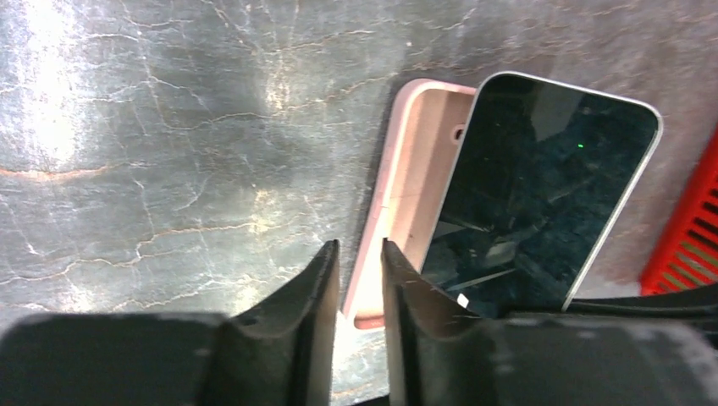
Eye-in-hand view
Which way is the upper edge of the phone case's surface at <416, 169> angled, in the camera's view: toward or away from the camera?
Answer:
toward
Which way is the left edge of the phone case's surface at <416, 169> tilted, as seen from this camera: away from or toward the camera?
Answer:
toward
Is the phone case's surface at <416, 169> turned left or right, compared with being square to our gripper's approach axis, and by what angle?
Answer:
right by 26 degrees
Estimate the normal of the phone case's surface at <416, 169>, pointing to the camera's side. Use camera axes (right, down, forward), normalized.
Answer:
x=0.41, y=0.46, z=-0.79
